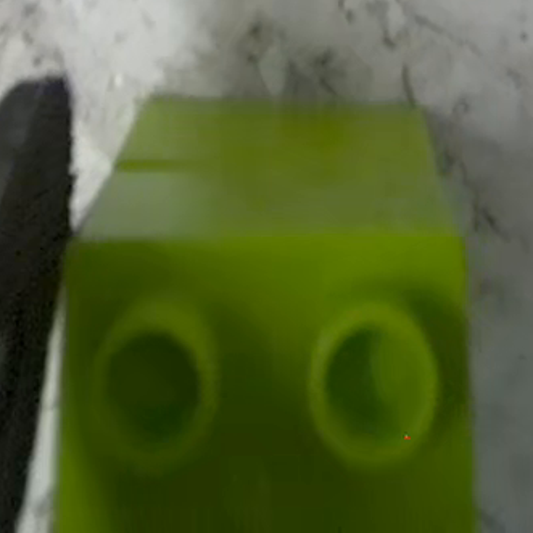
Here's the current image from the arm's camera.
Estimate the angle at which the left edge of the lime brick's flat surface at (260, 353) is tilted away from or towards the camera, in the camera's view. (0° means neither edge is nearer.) 1 deg away from the camera
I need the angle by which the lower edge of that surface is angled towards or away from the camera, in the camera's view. 23 deg away from the camera
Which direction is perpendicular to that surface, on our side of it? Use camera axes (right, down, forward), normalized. (-0.01, 0.33, -0.94)
